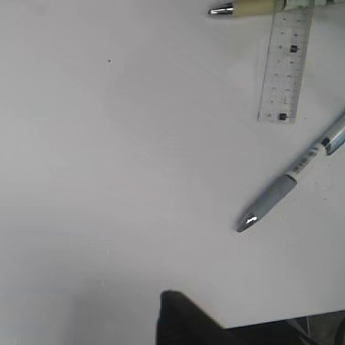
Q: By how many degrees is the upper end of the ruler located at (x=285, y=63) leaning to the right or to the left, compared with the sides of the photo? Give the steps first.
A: Ends: upper (x=295, y=0); lower (x=276, y=122)
Result: 9 deg to the right
